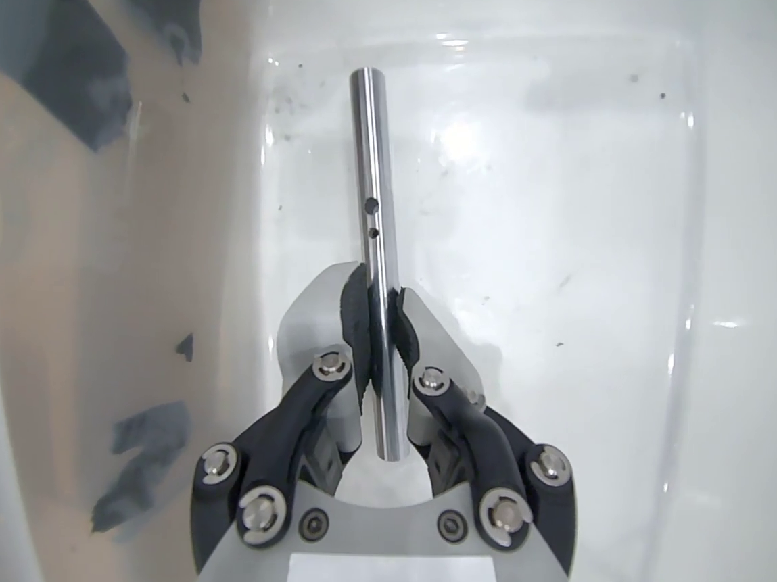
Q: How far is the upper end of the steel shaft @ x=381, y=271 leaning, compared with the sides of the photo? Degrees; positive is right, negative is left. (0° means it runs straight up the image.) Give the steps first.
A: Ends: upper x=367, y=67; lower x=393, y=460
Result: -4
